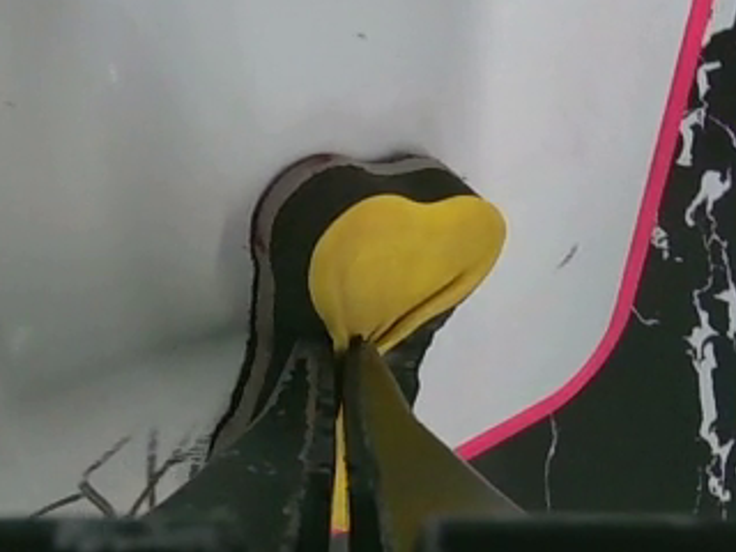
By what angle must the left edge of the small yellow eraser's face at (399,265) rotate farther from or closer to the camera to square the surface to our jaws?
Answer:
turn it farther from the camera by 30 degrees
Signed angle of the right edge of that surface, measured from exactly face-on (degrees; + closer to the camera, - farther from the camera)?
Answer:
-35
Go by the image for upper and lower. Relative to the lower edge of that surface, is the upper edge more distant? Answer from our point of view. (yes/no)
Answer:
no
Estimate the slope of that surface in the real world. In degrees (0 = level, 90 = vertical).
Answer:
19 degrees
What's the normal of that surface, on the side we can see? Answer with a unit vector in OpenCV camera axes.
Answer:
[0.51, 0.33, -0.79]
